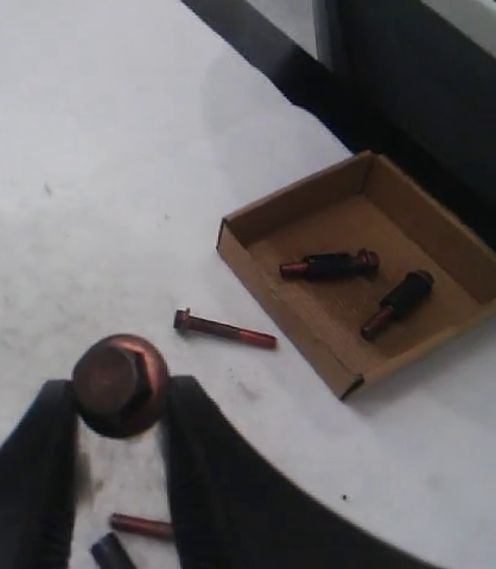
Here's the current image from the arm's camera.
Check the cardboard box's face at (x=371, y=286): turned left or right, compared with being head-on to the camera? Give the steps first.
Normal (right, down, forward): x=0.20, y=-0.53, z=-0.82
Result: right
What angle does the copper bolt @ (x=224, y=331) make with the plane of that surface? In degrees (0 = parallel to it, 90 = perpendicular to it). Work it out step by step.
Ends: left (x=174, y=319); right (x=276, y=343)
Axis, right to left (right, down, forward): x=-0.96, y=-0.22, z=-0.17
Other normal: x=0.20, y=-0.53, z=-0.82
Result: 4 degrees
